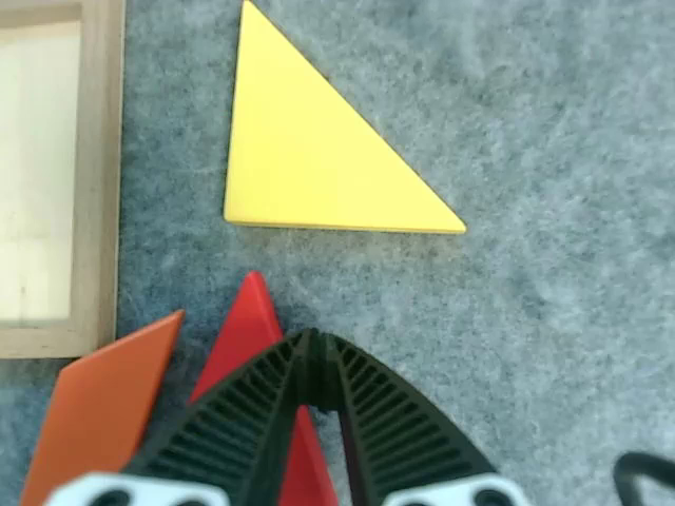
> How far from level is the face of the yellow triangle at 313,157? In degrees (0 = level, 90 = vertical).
1 degree
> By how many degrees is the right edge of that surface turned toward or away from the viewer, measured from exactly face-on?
12 degrees toward the viewer
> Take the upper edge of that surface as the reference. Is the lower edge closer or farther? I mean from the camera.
closer
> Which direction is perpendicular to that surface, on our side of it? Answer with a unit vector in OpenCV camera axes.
(-0.15, -0.16, -0.98)
